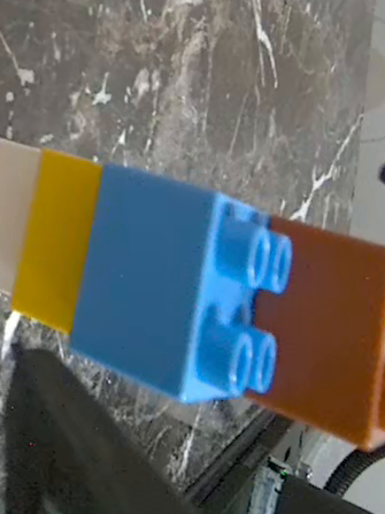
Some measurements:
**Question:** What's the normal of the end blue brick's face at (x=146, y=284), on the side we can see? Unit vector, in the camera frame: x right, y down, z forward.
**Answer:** x=-0.40, y=-0.07, z=-0.92

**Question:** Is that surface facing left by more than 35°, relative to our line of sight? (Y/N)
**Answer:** N

